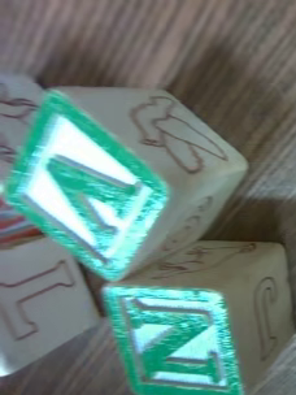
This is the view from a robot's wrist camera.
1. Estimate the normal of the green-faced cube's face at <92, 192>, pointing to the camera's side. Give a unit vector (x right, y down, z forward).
(-0.63, 0.26, -0.73)
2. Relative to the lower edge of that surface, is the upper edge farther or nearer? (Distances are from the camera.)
nearer
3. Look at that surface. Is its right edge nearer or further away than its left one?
nearer
